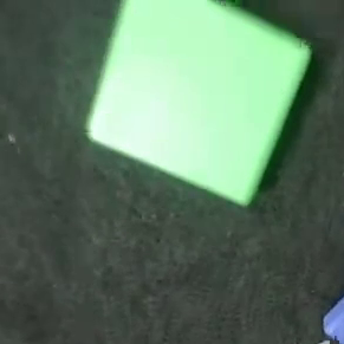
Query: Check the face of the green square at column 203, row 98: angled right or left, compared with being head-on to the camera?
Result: left
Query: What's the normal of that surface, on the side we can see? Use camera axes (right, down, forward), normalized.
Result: [-0.31, 0.18, -0.93]
